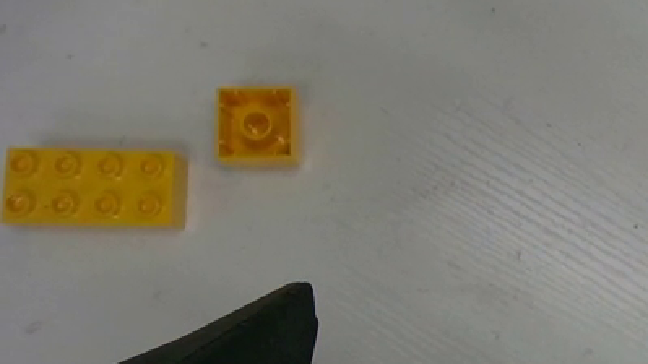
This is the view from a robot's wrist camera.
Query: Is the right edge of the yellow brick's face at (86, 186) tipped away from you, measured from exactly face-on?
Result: No.
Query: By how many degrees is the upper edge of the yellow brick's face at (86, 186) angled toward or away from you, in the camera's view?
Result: Away by 10 degrees.
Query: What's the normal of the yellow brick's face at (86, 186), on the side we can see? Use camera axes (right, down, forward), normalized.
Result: x=-0.12, y=-0.17, z=-0.98
